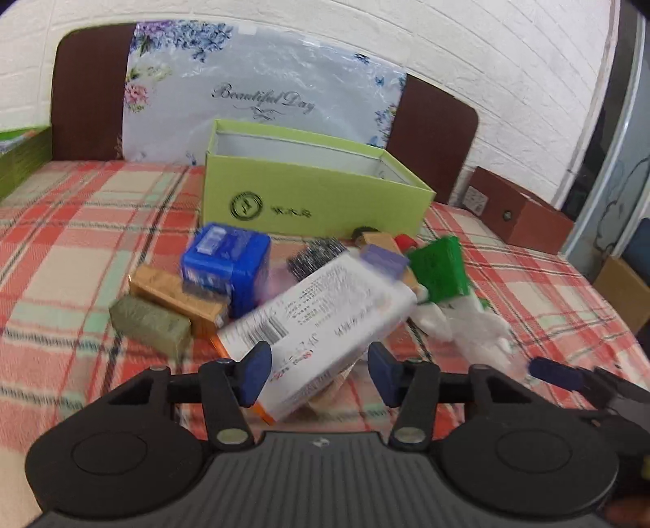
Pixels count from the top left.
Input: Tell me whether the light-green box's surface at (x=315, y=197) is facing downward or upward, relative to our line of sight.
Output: down
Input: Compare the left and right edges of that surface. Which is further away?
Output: right
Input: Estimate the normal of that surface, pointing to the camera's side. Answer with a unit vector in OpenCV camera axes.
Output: x=0.26, y=0.64, z=-0.73
